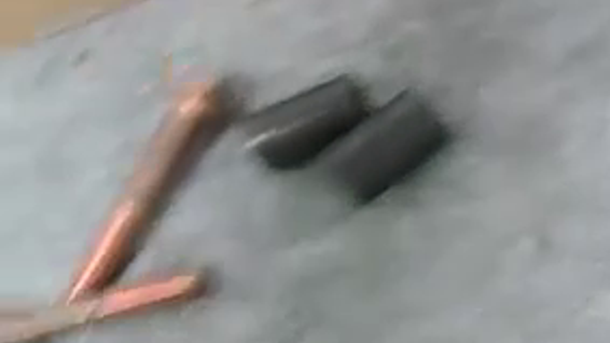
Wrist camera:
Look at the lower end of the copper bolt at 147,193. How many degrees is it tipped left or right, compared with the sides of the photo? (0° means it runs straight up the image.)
left by 31°
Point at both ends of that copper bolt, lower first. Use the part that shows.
78,305 and 213,84
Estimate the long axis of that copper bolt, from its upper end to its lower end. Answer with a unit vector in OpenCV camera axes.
[-0.49, 0.86, -0.11]
